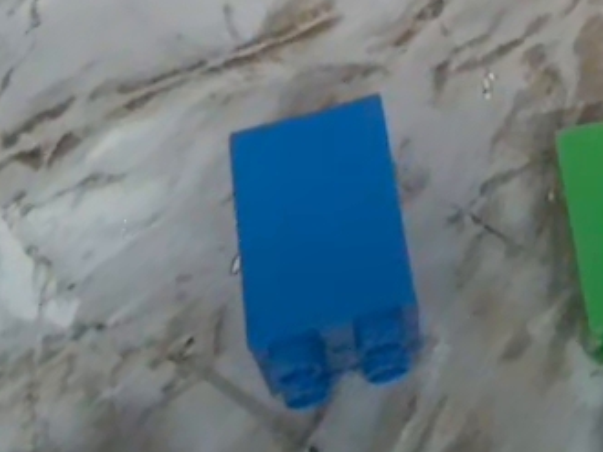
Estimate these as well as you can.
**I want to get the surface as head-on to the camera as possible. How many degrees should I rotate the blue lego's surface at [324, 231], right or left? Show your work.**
Normal (right, down, forward): x=-0.14, y=-0.33, z=-0.93
Result: Turn it 8 degrees right

